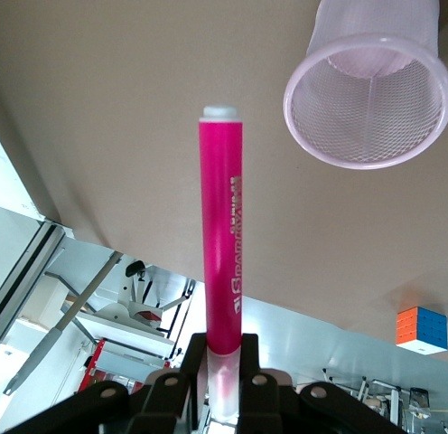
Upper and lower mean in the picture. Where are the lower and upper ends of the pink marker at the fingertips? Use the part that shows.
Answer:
<225, 420> and <220, 106>
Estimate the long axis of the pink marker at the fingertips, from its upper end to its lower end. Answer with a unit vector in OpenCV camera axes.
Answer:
x=0.01, y=0.94, z=0.33
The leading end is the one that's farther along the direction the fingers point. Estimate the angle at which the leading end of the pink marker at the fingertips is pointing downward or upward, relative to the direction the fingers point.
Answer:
75° downward
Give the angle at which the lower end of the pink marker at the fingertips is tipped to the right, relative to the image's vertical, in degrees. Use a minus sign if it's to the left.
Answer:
1
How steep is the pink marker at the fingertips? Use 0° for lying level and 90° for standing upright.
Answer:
37°
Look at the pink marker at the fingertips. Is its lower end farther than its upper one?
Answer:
Yes
